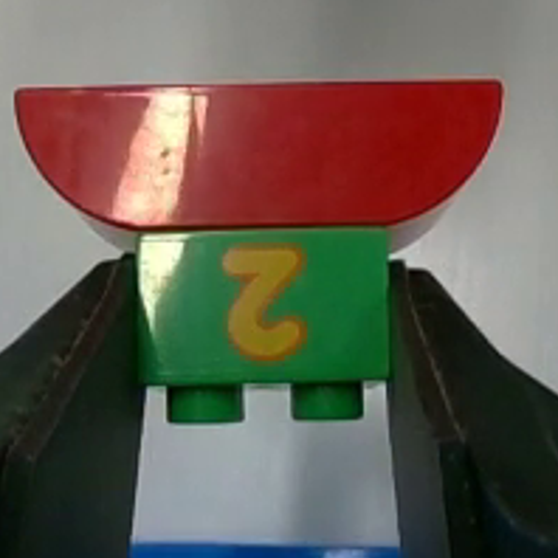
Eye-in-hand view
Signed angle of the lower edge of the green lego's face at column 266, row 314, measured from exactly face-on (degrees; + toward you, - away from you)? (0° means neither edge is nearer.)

1

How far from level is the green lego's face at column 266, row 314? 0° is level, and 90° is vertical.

12 degrees

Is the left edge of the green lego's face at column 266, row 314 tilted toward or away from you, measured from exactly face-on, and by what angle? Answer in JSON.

{"direction": "none", "degrees": 0}

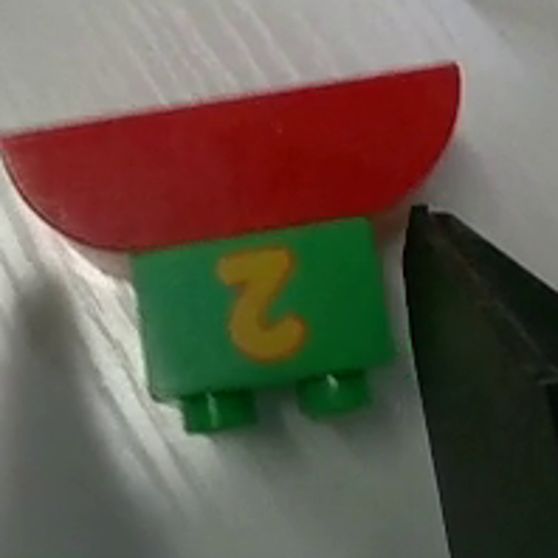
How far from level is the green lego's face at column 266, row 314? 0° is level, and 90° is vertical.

0 degrees

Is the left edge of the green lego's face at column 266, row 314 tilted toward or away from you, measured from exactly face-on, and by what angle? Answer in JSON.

{"direction": "away", "degrees": 1}

